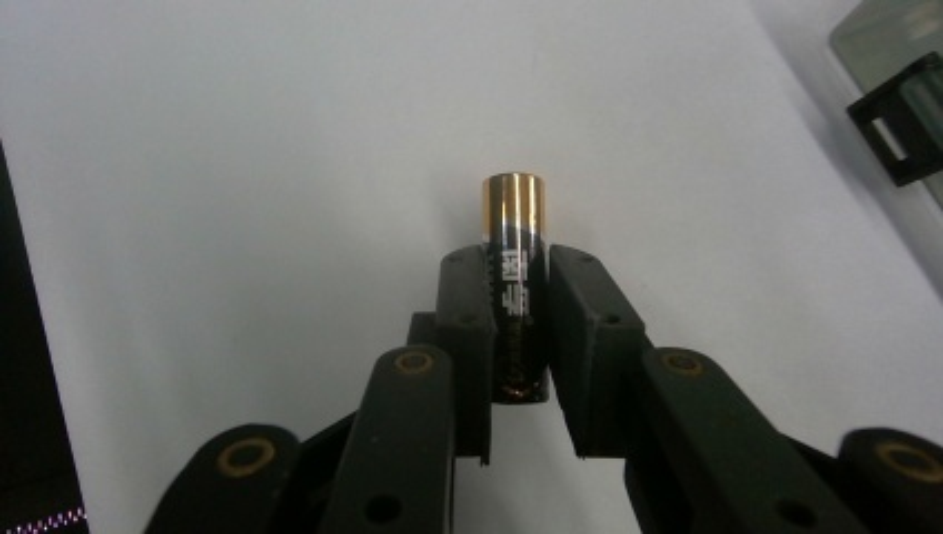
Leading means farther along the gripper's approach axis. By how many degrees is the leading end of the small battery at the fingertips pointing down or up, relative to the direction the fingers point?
up by 68 degrees
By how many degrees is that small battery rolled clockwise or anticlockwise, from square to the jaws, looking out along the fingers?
anticlockwise by 2 degrees
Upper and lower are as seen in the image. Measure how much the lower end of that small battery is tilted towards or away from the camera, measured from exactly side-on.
towards by 1 degree
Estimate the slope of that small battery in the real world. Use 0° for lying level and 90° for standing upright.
8 degrees
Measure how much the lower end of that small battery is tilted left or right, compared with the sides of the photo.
right by 2 degrees
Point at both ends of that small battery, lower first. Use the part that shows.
(x=521, y=403) and (x=513, y=173)
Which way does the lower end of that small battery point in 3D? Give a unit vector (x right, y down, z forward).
(0.03, 1.00, -0.06)
